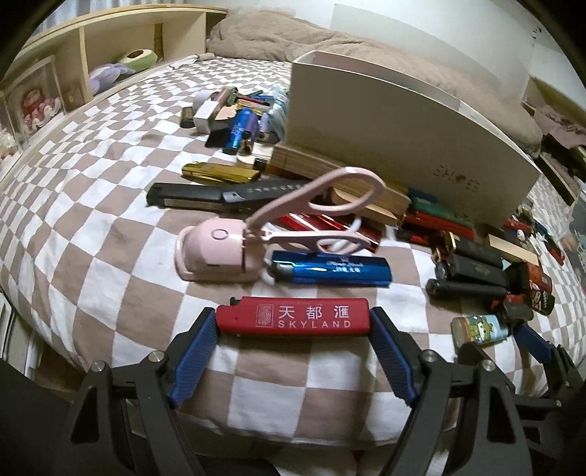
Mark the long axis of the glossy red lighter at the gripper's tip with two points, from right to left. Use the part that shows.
column 370, row 315 and column 216, row 314

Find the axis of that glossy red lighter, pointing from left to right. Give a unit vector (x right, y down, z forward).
[1.00, -0.01, -0.05]

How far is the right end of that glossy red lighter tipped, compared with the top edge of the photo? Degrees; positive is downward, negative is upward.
0

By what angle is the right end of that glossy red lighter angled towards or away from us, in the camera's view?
towards us by 3°

